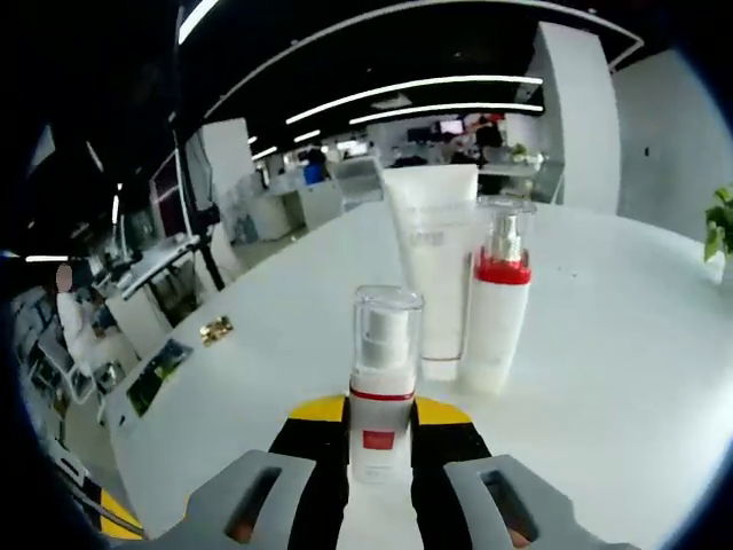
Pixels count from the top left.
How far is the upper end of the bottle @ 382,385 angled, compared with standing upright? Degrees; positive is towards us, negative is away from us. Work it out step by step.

Ends: upper 389,286; lower 375,483
Axis, lower to upper (right, down, forward): [0.04, -0.98, -0.17]
Up: [-0.19, -0.87, -0.46]
Result: -15

